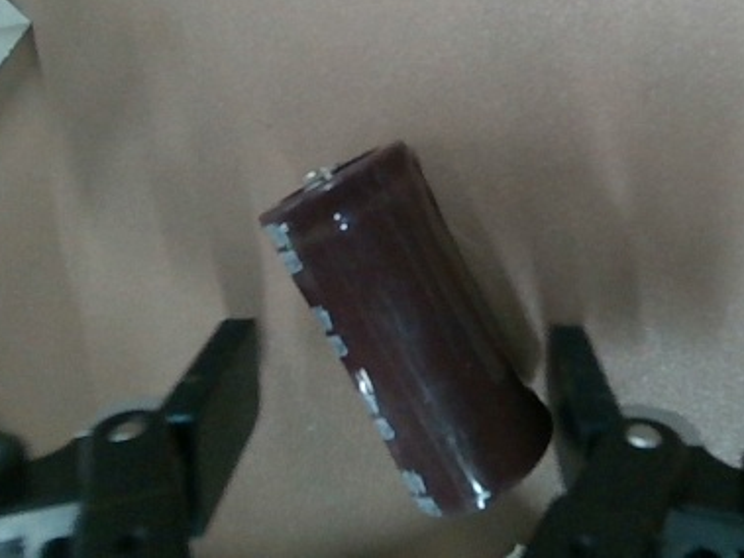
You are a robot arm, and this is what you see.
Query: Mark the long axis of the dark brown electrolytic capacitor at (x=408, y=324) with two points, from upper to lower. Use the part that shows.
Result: (x=325, y=166) and (x=500, y=498)
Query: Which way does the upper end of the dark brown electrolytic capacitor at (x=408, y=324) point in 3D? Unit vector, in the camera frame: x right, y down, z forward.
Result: (-0.47, -0.86, -0.18)
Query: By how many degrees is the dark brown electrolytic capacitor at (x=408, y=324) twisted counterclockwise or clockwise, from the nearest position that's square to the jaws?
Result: 27° counterclockwise
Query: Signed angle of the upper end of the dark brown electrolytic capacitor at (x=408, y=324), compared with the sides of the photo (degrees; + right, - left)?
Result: -28
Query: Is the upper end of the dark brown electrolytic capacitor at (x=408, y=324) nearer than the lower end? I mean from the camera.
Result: yep
